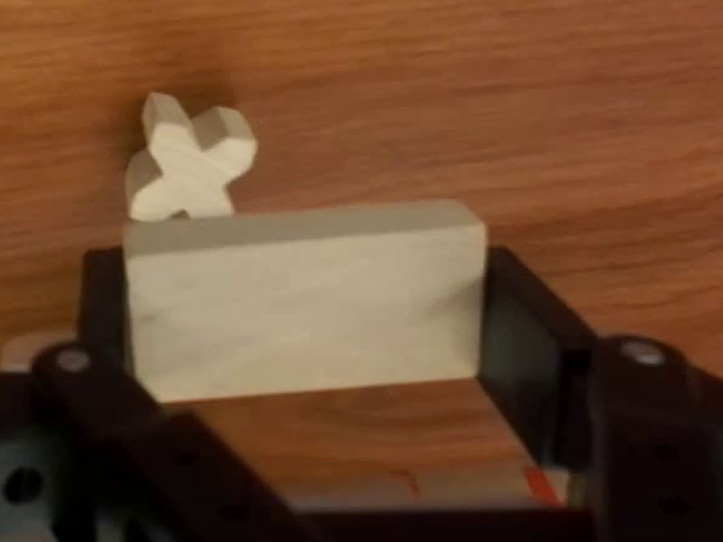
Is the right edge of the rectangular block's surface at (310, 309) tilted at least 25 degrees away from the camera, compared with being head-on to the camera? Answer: No.
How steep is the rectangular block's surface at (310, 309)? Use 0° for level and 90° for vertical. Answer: 4 degrees.
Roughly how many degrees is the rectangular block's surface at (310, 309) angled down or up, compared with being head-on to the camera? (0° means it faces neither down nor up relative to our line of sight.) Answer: 26 degrees down.
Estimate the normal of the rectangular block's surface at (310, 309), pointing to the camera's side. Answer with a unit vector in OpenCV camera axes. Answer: x=0.28, y=0.38, z=-0.88
